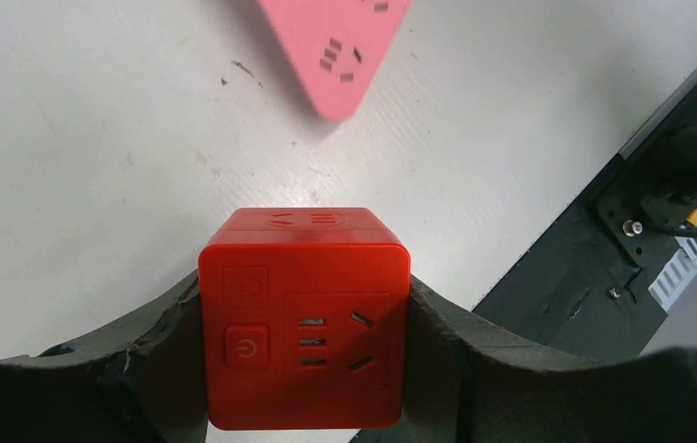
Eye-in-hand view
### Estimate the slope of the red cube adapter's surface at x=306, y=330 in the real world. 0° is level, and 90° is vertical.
17 degrees

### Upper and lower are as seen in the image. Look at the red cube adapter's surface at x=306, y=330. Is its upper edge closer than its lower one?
Yes

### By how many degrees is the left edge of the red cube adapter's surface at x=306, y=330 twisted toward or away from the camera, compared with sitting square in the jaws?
1 degree toward

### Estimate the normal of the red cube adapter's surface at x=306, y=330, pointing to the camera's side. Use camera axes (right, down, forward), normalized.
x=0.10, y=0.09, z=-0.99

